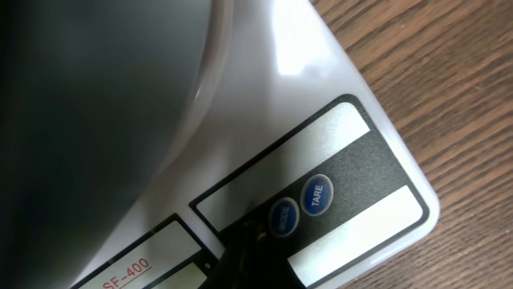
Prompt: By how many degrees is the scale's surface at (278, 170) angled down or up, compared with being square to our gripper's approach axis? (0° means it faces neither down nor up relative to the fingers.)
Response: 13 degrees up.

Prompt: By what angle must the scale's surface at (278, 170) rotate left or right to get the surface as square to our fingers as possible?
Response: Turn it 1 degree right.

